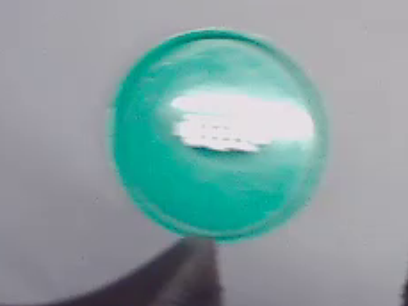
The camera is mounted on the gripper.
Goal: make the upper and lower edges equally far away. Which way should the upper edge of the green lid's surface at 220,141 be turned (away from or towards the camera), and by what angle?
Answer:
0 degrees
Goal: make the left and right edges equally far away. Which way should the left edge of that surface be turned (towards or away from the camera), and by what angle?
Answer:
turn it 6 degrees towards the camera
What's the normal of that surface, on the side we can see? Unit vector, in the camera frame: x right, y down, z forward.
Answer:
[-0.13, 0.02, -0.99]
